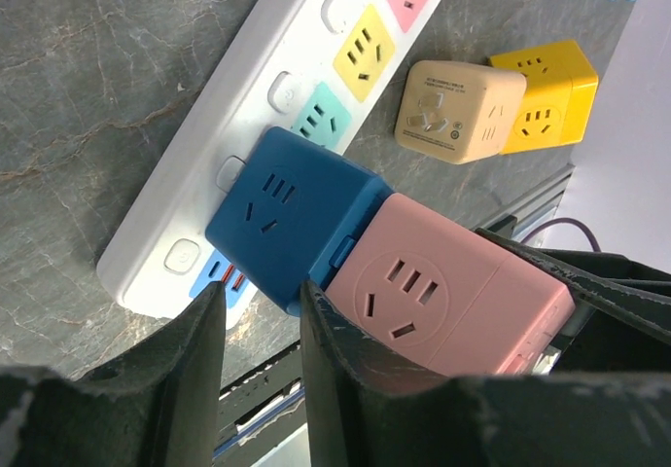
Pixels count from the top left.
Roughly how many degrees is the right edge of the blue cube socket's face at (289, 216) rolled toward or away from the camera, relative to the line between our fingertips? 36 degrees toward the camera
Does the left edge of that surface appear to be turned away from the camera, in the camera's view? yes
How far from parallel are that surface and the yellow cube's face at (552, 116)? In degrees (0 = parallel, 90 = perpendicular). 70 degrees
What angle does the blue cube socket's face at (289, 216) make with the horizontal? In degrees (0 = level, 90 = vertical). 90 degrees
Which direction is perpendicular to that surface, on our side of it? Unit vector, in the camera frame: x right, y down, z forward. (-0.46, -0.29, -0.84)
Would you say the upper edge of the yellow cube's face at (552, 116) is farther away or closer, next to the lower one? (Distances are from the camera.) closer
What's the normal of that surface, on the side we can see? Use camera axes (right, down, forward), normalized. (-0.05, 0.77, -0.64)
